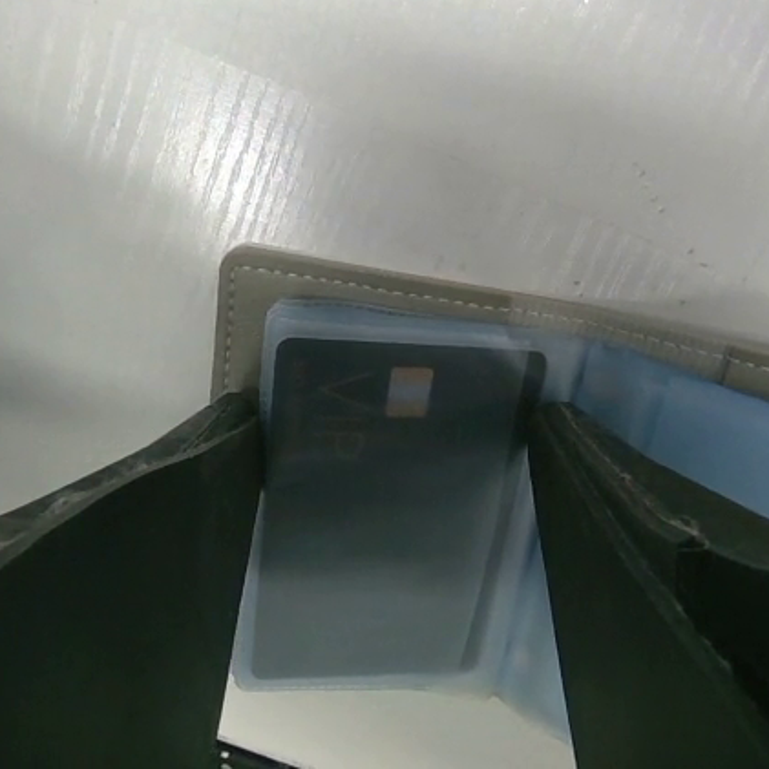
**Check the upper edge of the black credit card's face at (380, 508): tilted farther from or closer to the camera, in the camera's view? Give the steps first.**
Normal (right, down, forward): [0.04, 0.42, -0.91]
Result: closer

